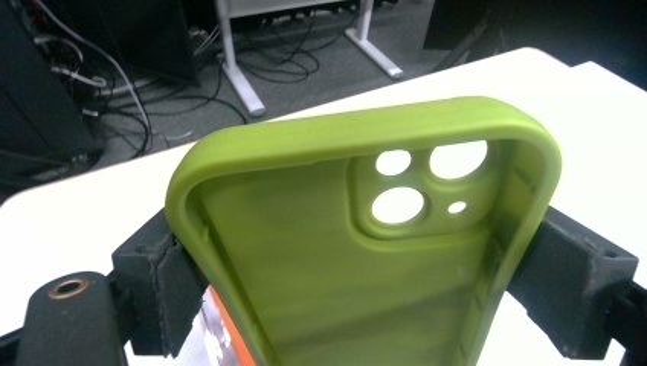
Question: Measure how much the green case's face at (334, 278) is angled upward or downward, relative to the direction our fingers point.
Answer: down by 15 degrees

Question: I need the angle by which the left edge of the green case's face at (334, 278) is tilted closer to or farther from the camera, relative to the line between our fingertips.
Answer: closer by 3 degrees

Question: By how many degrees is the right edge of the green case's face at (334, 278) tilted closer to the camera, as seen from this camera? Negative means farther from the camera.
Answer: -7

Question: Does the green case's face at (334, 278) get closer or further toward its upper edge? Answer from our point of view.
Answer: closer

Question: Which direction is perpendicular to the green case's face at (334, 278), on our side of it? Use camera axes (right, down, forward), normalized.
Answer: [0.05, 0.54, -0.84]

